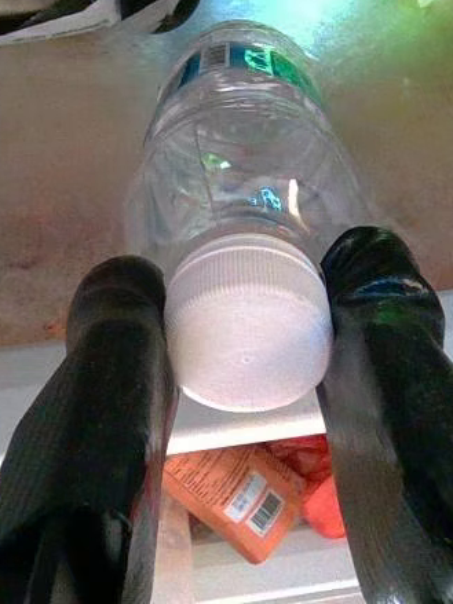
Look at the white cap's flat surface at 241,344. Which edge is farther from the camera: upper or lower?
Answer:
lower
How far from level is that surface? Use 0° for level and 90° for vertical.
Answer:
63 degrees
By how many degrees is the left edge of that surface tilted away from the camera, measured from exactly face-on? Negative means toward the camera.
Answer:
2
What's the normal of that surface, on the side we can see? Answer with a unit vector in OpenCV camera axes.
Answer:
x=-0.05, y=0.38, z=-0.92
